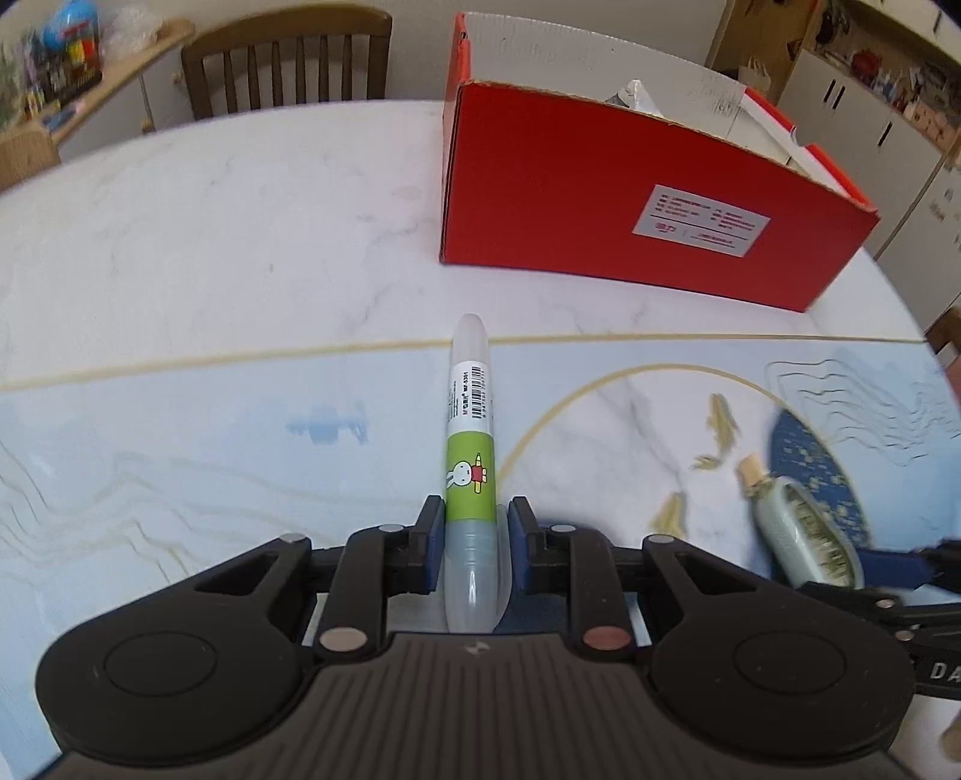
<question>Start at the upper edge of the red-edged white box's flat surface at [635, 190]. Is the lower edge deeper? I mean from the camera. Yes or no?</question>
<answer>Yes</answer>
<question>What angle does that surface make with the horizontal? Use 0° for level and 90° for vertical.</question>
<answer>87 deg</answer>
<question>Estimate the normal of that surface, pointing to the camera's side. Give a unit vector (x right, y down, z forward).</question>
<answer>x=0.03, y=0.87, z=-0.49</answer>
